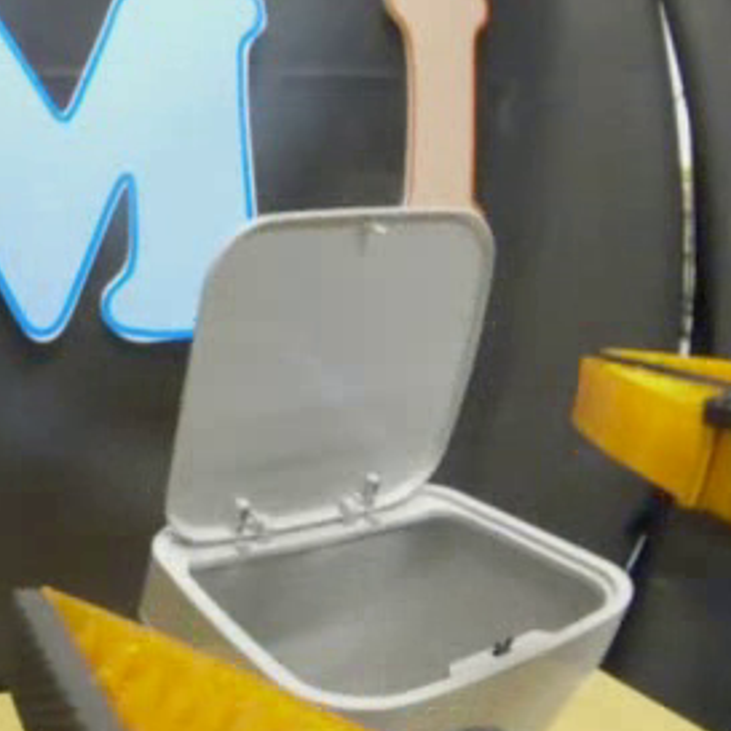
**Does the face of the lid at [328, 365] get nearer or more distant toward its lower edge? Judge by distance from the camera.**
more distant

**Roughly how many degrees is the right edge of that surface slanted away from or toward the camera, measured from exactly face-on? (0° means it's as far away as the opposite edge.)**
40° away from the camera

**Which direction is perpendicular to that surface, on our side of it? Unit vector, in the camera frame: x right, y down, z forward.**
[0.64, 0.36, -0.68]

